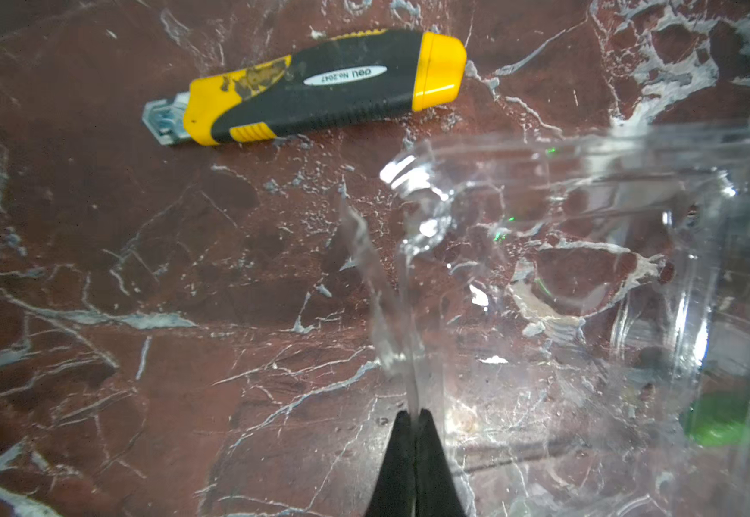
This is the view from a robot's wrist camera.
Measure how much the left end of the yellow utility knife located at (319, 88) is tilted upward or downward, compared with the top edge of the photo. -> 13 deg down
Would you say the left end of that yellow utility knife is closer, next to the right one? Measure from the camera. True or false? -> false
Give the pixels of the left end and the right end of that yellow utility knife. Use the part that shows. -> (148, 130) and (465, 54)
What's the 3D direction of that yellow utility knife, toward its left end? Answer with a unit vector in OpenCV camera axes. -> [-0.97, 0.22, 0.13]
